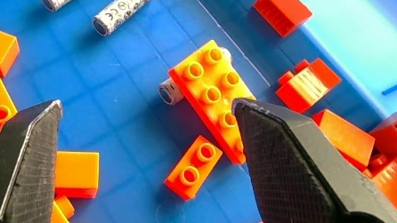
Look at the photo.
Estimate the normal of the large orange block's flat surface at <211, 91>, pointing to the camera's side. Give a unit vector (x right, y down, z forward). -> (0.32, -0.20, -0.93)
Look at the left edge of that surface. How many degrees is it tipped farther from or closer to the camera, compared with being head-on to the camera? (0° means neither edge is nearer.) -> 21° closer to the camera.
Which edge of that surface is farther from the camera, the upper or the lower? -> The upper edge.
